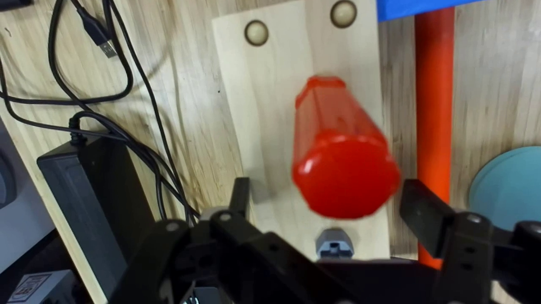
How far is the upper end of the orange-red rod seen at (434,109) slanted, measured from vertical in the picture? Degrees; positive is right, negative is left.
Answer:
0
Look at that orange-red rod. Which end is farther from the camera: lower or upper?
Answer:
the lower end
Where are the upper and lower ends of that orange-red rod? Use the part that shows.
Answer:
(434,11) and (434,202)
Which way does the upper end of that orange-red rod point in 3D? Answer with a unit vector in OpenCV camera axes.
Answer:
[-0.18, -0.92, -0.34]
